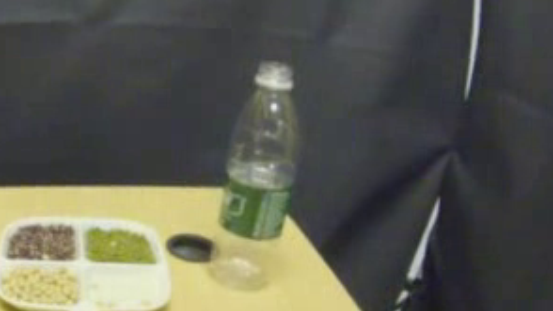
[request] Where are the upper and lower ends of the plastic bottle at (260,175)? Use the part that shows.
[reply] (272,61) and (237,288)
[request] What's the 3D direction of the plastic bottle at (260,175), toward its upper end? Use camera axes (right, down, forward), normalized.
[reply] x=0.16, y=-0.98, z=-0.12
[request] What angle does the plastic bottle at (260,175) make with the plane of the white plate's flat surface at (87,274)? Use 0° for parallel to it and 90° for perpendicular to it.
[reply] 74°.
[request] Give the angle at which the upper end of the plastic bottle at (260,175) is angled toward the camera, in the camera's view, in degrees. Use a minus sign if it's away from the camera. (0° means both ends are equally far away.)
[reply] 10
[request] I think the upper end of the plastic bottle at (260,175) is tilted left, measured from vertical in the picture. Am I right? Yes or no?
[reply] No.
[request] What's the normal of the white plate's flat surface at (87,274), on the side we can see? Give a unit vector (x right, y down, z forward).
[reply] x=0.21, y=-0.90, z=-0.39
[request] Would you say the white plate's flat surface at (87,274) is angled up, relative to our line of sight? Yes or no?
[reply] Yes.
